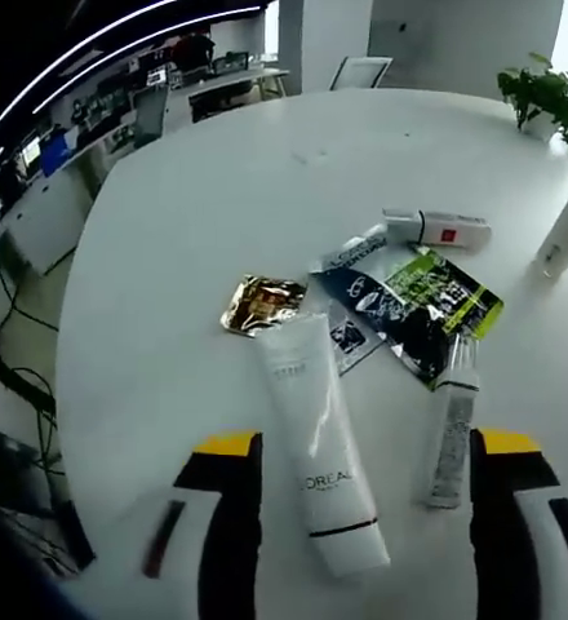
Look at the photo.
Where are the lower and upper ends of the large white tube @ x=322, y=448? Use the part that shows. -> x=365, y=570 and x=292, y=318
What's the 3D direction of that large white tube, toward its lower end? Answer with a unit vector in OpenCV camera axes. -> (0.11, 0.73, -0.67)
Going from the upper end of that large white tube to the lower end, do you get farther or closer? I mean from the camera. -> Closer
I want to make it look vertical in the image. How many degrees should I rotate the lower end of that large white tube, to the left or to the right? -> Turn it to the left by 16°
